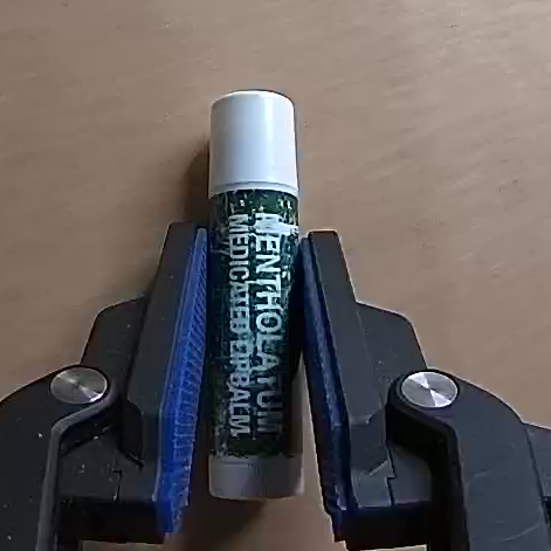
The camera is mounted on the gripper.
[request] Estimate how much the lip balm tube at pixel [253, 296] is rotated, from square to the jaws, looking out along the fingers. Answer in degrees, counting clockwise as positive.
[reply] 1
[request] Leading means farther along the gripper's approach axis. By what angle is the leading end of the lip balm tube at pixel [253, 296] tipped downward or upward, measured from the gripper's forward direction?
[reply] Upward by 46 deg
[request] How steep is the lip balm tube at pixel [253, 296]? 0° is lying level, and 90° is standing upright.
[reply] 2 deg
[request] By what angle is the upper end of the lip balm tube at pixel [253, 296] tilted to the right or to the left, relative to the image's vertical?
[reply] 0 deg
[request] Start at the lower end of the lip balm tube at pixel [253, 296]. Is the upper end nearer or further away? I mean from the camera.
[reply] Further away
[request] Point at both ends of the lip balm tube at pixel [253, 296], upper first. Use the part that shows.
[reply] [255, 90] and [252, 500]
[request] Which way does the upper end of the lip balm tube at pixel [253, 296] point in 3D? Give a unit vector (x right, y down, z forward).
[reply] [0.00, -0.98, 0.19]
